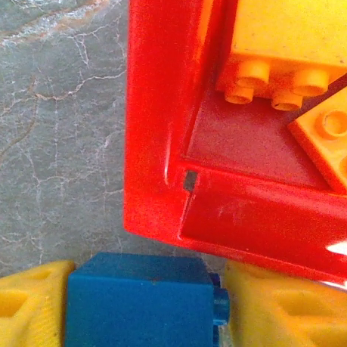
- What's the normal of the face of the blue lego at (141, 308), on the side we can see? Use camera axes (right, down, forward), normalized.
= x=0.03, y=-0.11, z=-0.99
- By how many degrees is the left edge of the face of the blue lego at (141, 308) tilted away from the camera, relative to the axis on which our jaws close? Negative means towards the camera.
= 3
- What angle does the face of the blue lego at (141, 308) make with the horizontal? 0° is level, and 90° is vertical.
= 3 deg.
